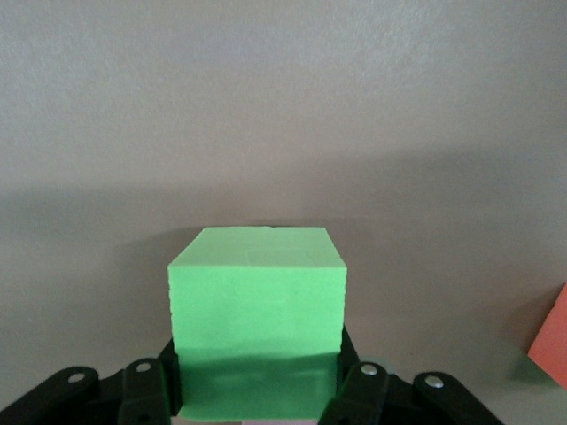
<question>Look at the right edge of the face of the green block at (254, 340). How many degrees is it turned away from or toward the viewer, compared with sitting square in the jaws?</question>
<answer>1° away from the viewer.</answer>
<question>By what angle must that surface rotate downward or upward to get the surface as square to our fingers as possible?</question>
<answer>Turn it 6° upward.</answer>
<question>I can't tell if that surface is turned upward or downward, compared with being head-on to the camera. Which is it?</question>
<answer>Downward.</answer>
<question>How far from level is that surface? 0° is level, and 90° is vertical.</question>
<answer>7°.</answer>
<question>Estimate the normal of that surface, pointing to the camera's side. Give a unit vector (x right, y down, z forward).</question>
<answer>[0.01, 0.18, -0.98]</answer>
